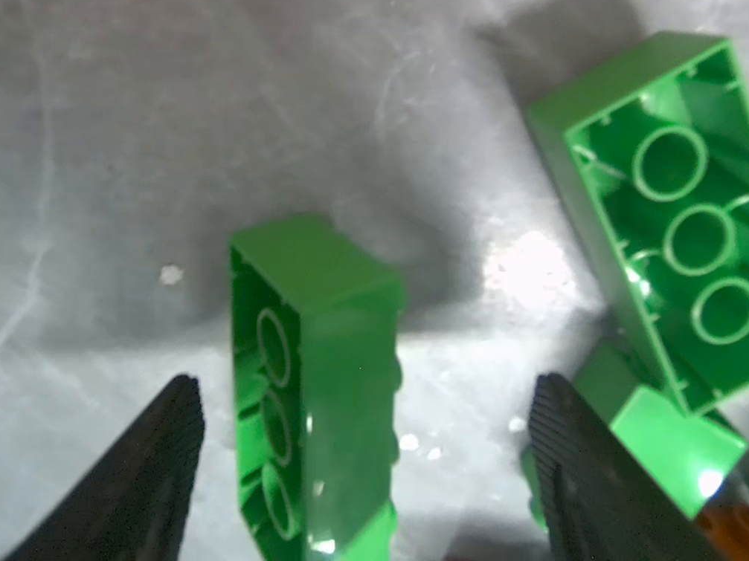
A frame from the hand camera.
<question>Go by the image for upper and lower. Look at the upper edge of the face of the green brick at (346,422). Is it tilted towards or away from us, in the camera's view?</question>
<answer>towards</answer>
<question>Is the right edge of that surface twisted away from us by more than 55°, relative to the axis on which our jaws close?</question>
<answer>no</answer>
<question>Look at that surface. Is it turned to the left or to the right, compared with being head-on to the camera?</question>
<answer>right</answer>
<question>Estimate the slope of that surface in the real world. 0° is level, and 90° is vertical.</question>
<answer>30°</answer>
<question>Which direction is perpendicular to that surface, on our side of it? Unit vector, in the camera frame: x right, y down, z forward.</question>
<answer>[0.53, 0.36, -0.77]</answer>
